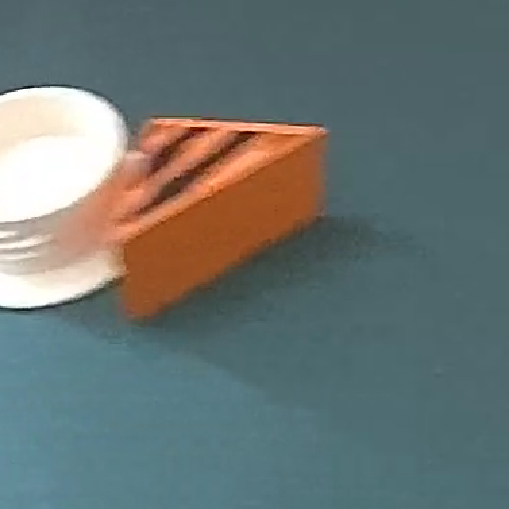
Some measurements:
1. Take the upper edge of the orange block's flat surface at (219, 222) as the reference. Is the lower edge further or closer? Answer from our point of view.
Further.
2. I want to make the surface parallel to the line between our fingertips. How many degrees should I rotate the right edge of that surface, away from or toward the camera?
Turn it 37° toward the camera.
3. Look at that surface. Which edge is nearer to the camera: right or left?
Left.
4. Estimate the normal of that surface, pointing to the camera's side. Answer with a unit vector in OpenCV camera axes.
x=0.58, y=0.61, z=-0.54
